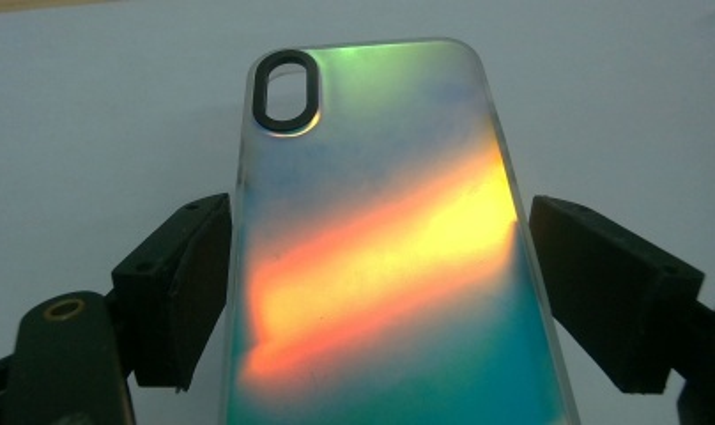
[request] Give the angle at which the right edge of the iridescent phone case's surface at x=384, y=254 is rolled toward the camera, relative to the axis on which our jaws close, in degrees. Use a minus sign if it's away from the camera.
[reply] -1
